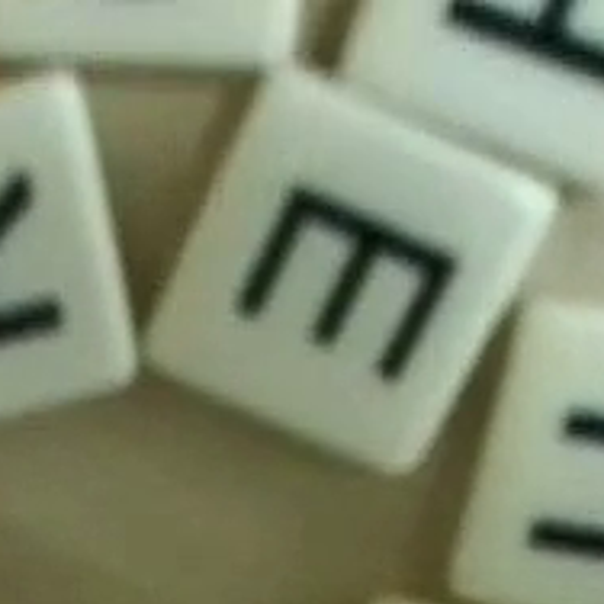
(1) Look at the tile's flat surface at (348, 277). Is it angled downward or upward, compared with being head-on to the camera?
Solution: down
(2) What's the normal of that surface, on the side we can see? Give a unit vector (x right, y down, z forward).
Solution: x=0.03, y=0.24, z=-0.97
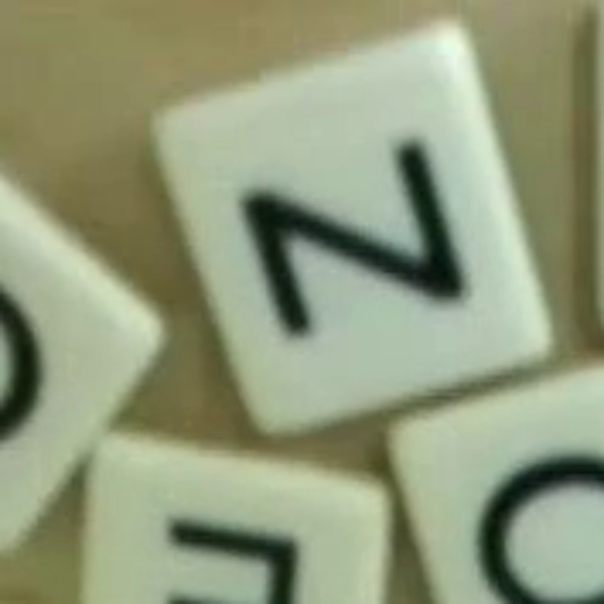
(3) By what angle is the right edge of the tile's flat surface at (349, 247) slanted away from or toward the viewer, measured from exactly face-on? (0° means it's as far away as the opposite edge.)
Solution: toward by 7 degrees
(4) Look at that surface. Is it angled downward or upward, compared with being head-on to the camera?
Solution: down
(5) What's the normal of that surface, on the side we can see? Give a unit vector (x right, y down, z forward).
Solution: x=-0.14, y=0.17, z=-0.98
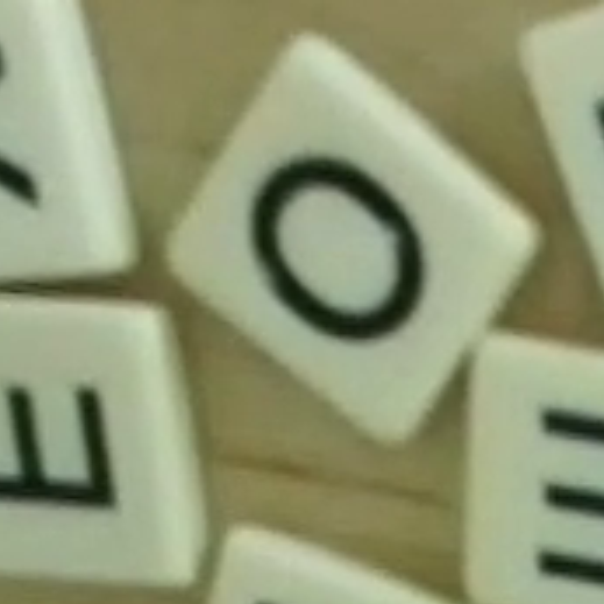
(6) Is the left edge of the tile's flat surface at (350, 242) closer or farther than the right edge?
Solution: farther
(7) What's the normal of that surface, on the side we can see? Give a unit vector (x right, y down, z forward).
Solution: x=-0.45, y=0.09, z=-0.89
